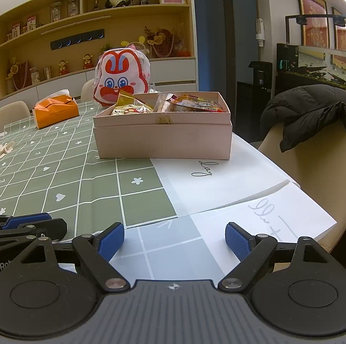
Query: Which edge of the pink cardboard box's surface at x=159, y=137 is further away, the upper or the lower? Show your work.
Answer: Normal (right, down, forward): (-0.12, 0.47, -0.88)
Result: lower
